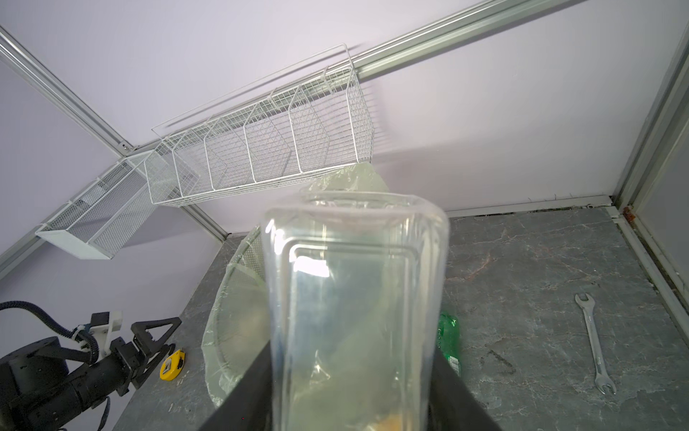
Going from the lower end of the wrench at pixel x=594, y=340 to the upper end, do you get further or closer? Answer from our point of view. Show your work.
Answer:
Ends: upper x=583, y=292; lower x=607, y=395
Axis, lower to upper (right, down, forward): x=0.34, y=-0.76, z=0.55
Result: further
